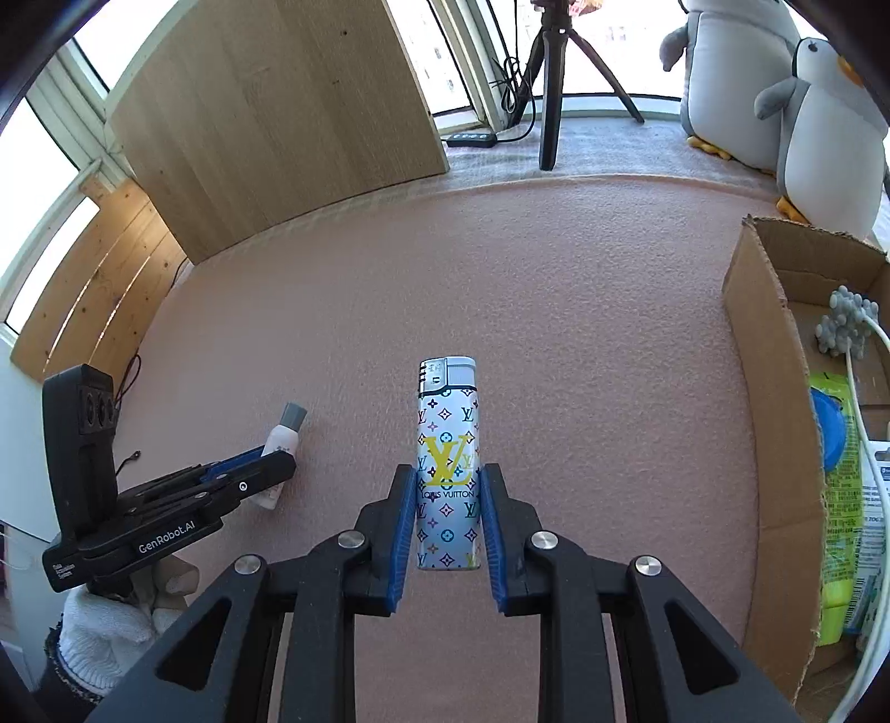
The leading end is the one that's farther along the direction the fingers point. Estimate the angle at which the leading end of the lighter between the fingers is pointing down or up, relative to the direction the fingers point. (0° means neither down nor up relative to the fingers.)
46 deg up.
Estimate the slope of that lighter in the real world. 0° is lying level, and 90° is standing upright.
1 deg.
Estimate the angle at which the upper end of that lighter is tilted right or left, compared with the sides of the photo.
0 deg.
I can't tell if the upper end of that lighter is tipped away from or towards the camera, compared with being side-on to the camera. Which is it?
Away from the camera.
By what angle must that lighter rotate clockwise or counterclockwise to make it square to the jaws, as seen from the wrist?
0 deg.
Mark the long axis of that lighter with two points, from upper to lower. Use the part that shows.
<445, 356> and <446, 570>
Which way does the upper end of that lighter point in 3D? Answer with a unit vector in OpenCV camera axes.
[0.00, -0.84, 0.54]
